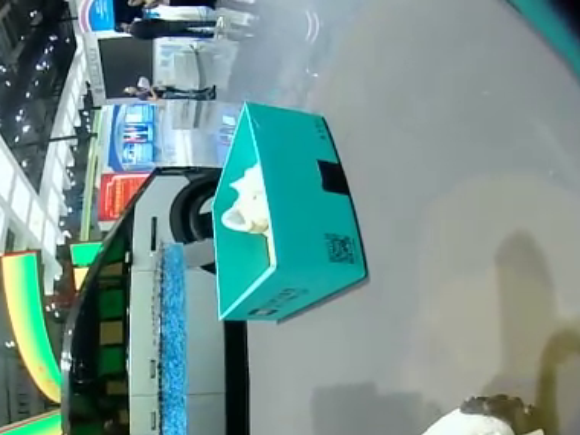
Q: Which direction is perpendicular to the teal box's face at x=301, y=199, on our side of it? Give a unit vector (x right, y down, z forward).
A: x=0.40, y=-0.46, z=-0.79
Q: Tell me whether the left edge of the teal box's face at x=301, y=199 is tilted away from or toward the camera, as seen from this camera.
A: toward
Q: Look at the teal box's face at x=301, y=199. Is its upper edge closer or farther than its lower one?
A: farther
